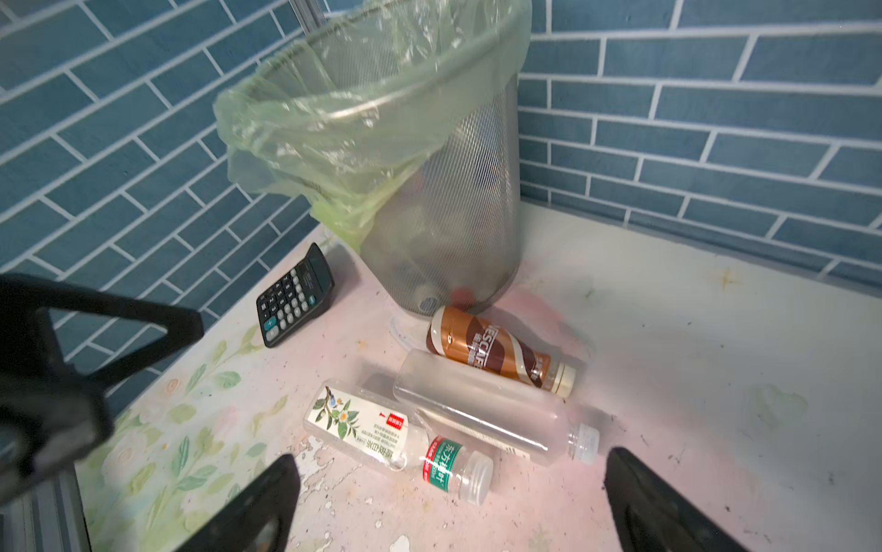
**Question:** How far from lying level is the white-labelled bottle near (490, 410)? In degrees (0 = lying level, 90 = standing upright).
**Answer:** 1 deg

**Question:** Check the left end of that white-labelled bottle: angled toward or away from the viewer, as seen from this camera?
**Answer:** Away from the viewer

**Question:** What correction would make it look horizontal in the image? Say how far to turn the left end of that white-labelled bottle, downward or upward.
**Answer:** Turn it 23 deg downward

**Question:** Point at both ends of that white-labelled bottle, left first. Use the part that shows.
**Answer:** (398, 371) and (596, 454)

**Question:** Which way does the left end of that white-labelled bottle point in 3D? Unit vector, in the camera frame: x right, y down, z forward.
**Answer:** x=-0.88, y=-0.20, z=0.44

